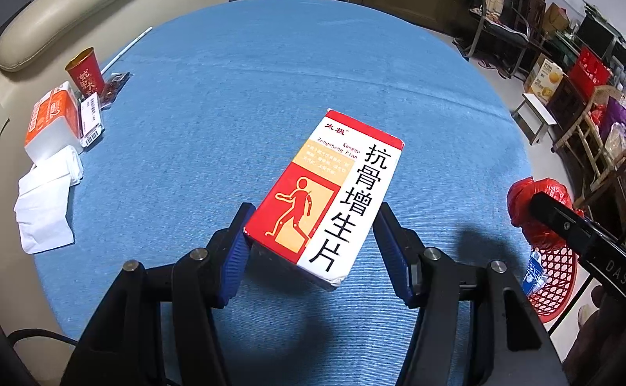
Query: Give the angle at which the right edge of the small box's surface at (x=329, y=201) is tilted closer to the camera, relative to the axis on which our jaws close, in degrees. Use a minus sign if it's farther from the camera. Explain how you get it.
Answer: Normal (right, down, forward): (0.03, -0.41, -0.91)
Line between the fingertips: (1.00, 0.00, 0.02)
Result: -1
